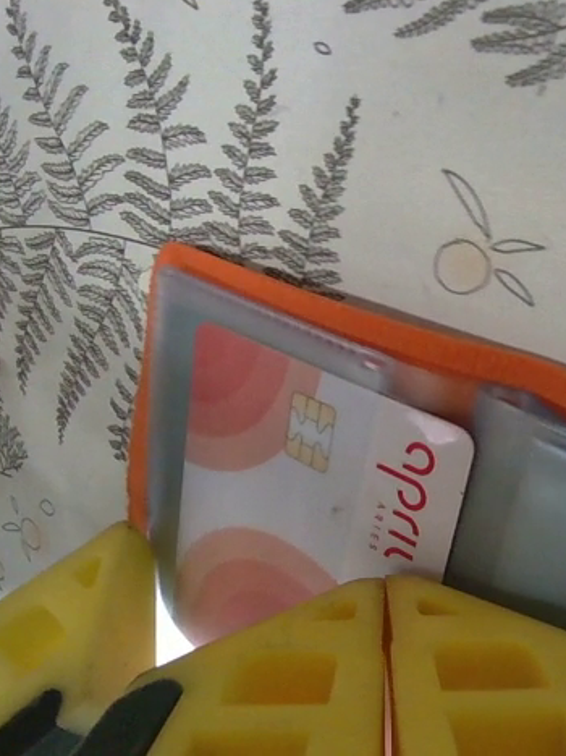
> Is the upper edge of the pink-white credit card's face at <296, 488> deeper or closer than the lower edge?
closer
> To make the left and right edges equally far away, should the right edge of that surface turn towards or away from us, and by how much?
turn it away from us by 42 deg
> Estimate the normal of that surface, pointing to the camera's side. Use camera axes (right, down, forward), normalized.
[-0.65, 0.19, -0.74]
